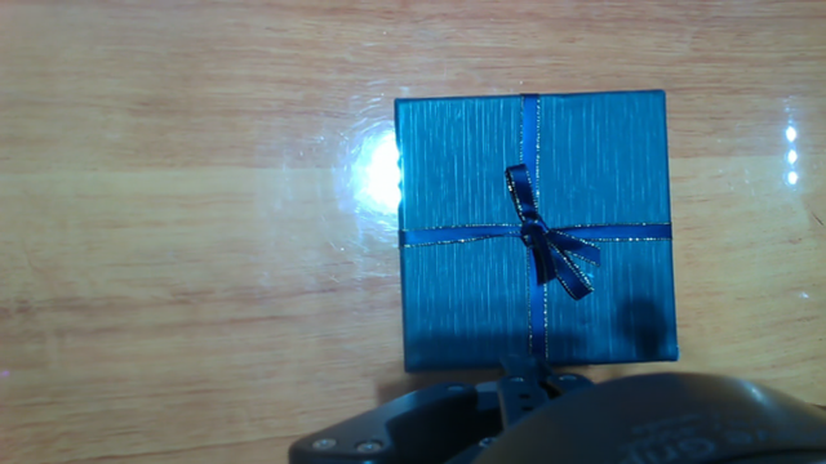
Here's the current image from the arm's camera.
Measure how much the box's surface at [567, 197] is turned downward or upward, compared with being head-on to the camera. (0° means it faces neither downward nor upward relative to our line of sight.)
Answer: Upward by 6 degrees.
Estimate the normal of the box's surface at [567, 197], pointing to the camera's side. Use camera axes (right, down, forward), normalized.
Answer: (0.02, -0.04, -1.00)
